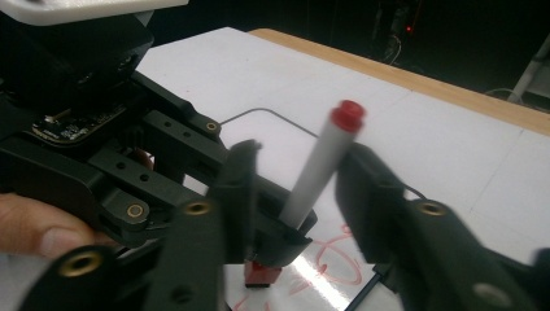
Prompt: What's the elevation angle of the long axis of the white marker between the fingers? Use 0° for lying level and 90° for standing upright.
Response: 71°

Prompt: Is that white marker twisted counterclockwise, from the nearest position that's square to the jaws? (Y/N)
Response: N

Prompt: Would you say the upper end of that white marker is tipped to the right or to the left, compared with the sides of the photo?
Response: to the right

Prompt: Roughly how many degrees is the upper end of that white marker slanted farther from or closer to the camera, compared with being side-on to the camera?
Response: closer to the camera by 34°

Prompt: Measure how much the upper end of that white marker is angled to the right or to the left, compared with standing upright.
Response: to the right by 18°

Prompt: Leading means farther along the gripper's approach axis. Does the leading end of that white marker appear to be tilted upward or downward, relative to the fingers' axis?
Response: downward

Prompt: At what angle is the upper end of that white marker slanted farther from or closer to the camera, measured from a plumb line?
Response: farther from the camera by 6°

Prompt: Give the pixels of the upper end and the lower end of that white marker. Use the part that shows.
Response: x=356, y=103 and x=287, y=225

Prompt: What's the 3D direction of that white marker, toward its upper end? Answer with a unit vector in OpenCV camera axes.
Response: [0.32, -0.76, -0.57]

